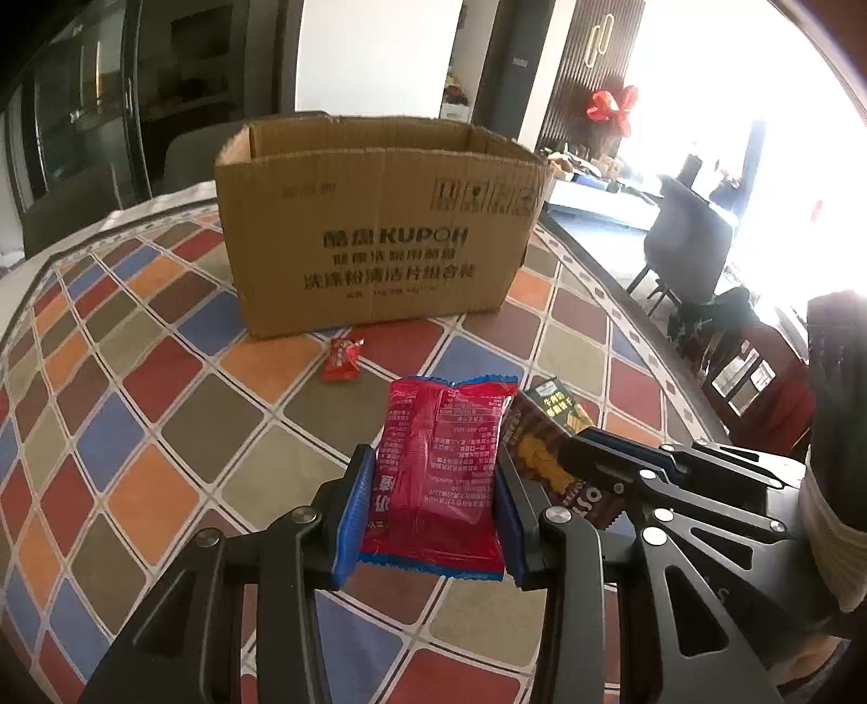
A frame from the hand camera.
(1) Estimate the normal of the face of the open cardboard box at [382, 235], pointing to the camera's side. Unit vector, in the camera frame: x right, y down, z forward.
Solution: [0.30, 0.76, -0.58]
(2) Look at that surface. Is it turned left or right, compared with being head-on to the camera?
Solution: right
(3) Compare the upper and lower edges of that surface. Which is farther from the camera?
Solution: lower
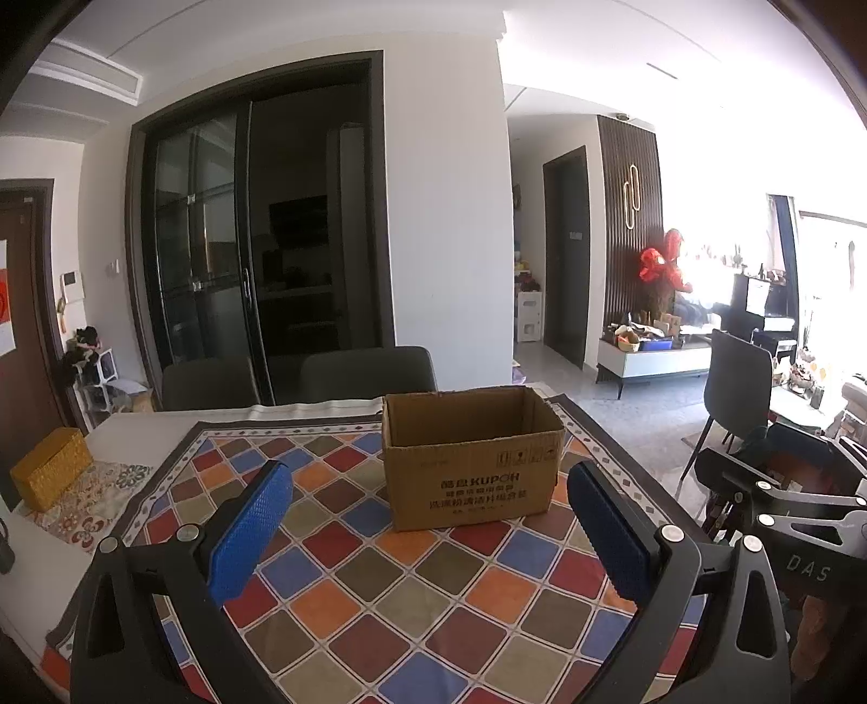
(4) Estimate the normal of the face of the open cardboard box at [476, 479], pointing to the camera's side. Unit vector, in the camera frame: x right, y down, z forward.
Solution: [0.10, 0.32, -0.94]
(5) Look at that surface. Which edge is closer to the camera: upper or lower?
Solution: upper
